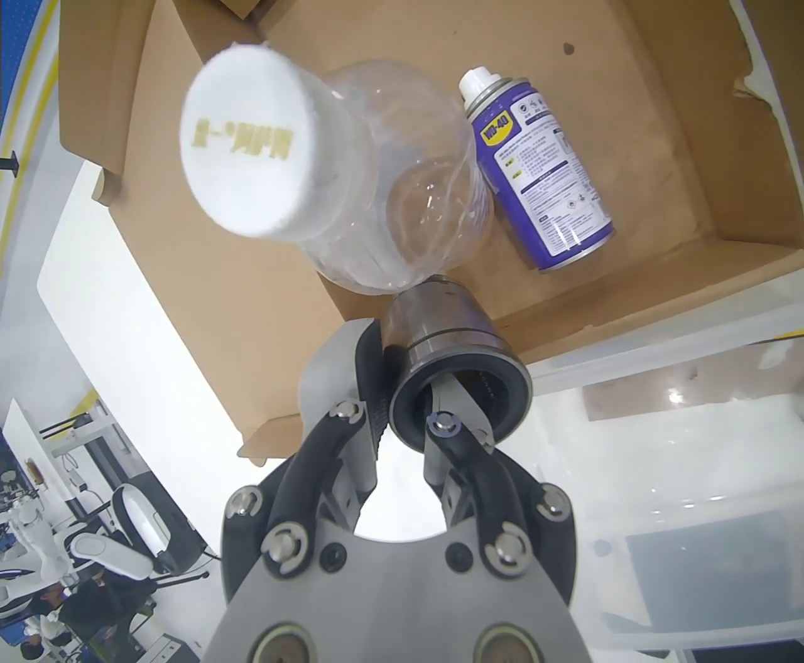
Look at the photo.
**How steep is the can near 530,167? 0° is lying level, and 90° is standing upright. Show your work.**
Ends: upper 476,64; lower 576,260
Axis, lower to upper (right, down, forward): (-0.50, -0.86, -0.10)
Up: (-0.34, 0.30, -0.89)
Result: 0°.

